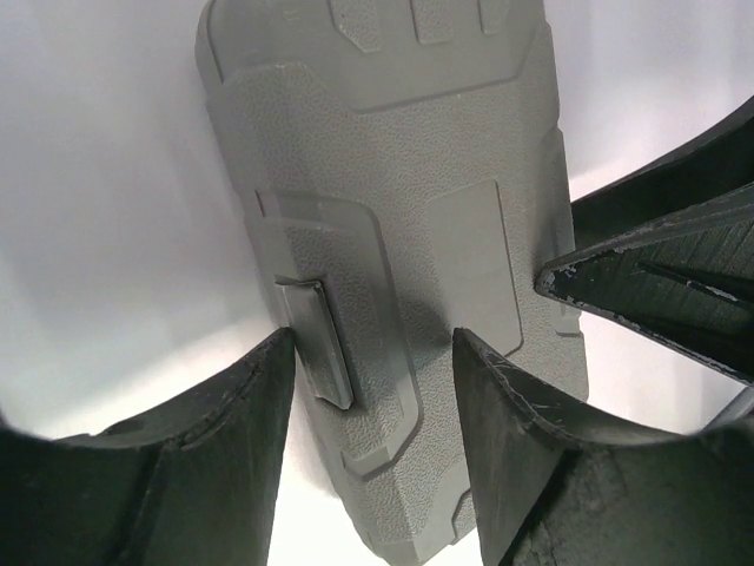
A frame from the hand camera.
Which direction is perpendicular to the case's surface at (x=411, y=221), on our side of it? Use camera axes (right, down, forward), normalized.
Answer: [0.53, 0.14, -0.83]
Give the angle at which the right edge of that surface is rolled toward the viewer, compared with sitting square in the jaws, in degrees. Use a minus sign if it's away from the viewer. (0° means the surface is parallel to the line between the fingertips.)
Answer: -33
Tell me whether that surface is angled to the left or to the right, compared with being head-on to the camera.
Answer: Right.
